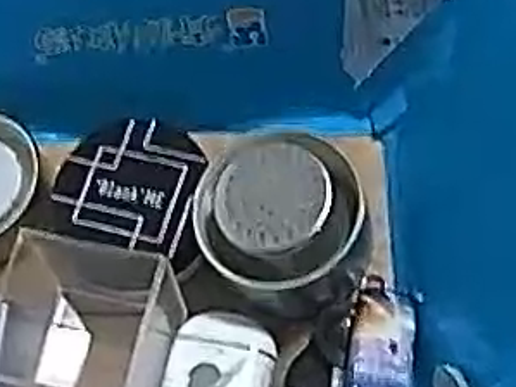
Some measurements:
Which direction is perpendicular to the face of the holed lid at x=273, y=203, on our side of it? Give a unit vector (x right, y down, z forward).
[-0.23, -0.40, -0.89]

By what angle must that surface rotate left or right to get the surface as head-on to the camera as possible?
turn it 14 degrees right

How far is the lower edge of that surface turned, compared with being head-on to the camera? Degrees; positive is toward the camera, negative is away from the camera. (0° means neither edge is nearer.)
23

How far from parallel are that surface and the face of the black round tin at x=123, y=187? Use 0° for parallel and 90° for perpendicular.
5 degrees

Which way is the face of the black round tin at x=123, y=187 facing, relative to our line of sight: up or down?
up

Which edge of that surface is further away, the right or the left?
the left edge

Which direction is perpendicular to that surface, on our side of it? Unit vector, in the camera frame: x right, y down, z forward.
[-0.15, -0.43, -0.89]

